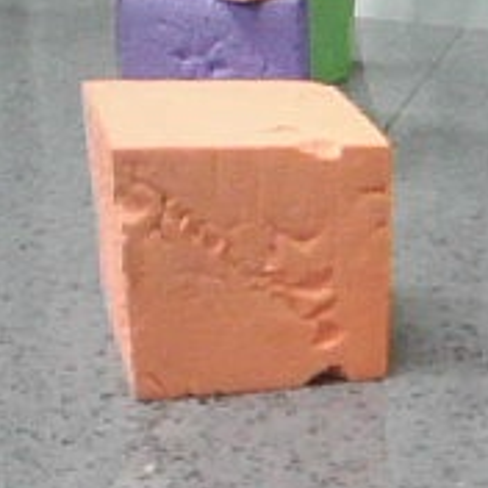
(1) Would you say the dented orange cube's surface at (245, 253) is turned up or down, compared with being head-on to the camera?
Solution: Down
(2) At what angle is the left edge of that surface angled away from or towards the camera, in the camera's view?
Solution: 11° towards
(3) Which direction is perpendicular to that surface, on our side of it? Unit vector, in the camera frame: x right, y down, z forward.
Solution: (0.18, 0.32, -0.93)
